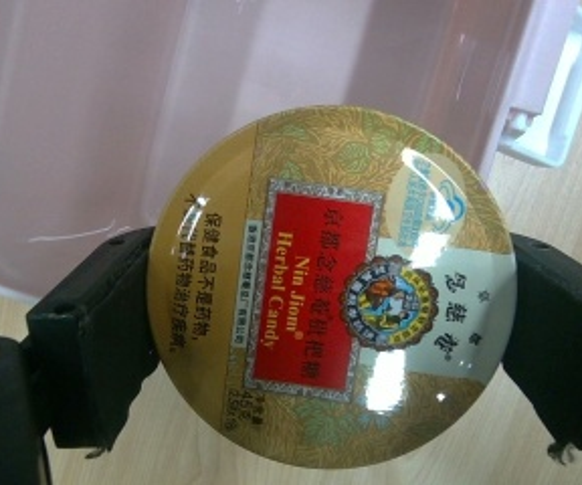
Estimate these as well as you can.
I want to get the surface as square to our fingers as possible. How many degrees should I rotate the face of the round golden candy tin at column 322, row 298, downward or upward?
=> turn it down by 9 deg
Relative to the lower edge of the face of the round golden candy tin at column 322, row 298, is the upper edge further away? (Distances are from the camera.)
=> no
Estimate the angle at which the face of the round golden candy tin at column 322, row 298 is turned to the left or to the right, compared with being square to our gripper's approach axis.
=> left by 2 deg
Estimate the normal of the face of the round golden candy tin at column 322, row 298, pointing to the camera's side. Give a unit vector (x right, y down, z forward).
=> x=-0.02, y=0.14, z=-0.99
